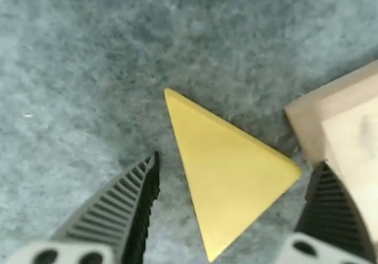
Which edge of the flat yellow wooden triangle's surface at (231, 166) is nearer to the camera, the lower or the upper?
upper
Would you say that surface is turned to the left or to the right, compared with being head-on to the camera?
right
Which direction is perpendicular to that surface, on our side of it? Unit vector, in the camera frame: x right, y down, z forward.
[0.09, 0.33, -0.94]
